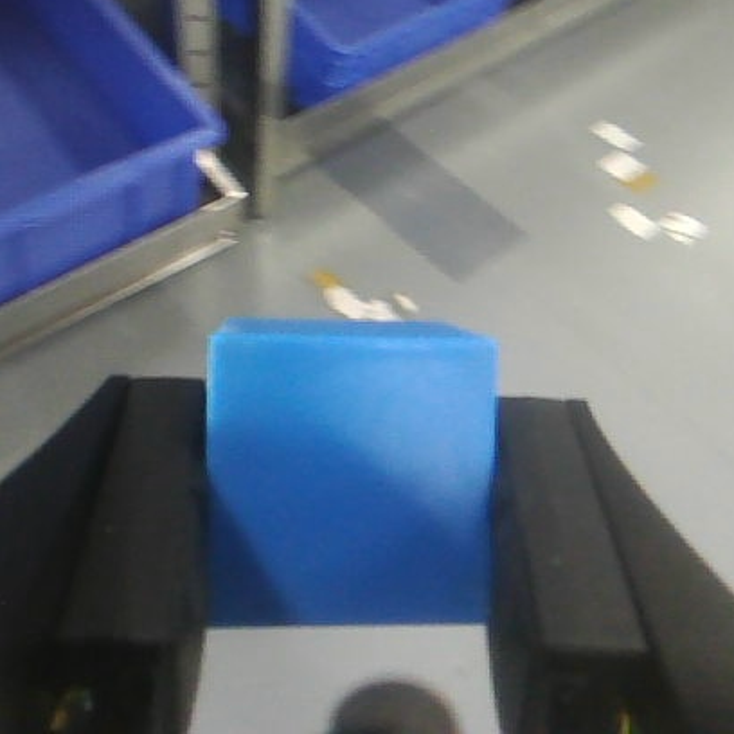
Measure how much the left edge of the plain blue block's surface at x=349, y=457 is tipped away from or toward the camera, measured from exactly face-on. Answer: Toward by 5 deg.
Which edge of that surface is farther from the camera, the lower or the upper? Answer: Lower.
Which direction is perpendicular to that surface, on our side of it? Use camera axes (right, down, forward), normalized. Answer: x=0.10, y=0.35, z=-0.93
